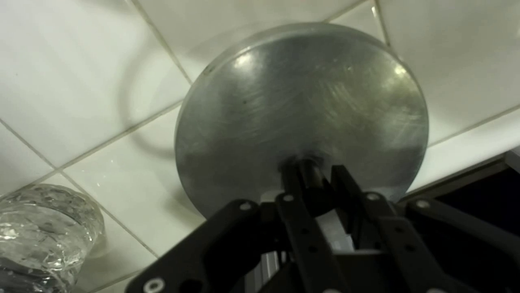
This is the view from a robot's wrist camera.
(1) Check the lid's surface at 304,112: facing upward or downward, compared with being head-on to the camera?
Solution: Down.
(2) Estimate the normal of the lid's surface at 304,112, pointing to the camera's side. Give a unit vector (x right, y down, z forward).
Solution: [0.01, 0.49, -0.87]
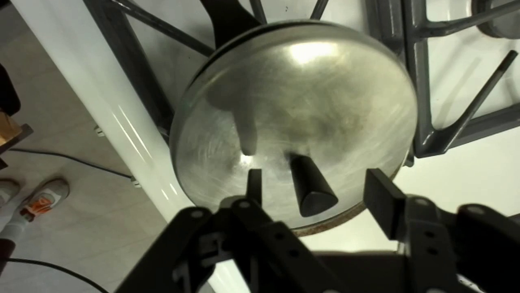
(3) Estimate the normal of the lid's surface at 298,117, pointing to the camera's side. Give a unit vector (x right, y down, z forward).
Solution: [0.14, 0.57, -0.81]
